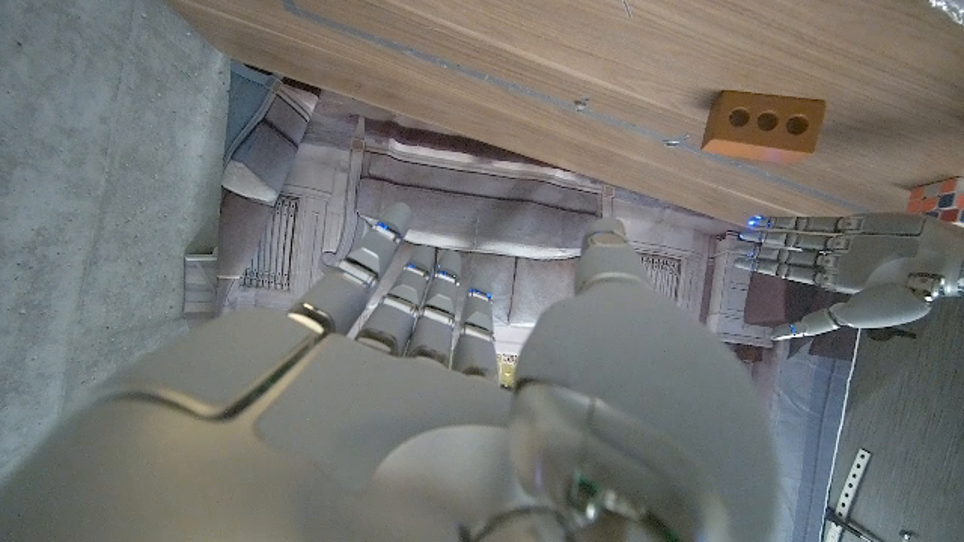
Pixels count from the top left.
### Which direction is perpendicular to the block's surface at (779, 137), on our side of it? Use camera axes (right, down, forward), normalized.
[-0.32, -0.02, -0.95]

